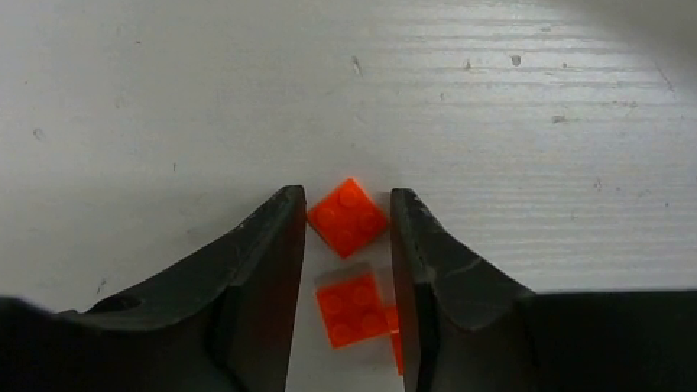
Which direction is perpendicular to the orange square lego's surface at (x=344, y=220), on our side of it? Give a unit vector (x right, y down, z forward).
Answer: (-0.03, 0.07, -1.00)
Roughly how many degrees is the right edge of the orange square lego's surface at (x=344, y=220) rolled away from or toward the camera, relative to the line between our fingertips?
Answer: Away by 2 degrees
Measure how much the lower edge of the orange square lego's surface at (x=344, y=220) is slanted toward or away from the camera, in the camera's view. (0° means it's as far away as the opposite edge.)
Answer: Away by 6 degrees
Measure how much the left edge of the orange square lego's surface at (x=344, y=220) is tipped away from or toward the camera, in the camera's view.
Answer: Away by 2 degrees
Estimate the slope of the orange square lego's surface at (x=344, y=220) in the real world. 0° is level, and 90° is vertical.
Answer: 1 degree
